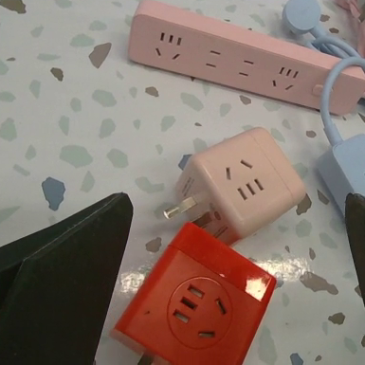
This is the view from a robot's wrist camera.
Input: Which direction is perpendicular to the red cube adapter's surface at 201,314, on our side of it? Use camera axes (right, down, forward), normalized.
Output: (0.20, -0.39, -0.90)
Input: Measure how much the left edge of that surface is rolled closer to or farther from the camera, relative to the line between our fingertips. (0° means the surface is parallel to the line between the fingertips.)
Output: closer by 21°
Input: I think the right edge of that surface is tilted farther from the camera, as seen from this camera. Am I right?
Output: yes
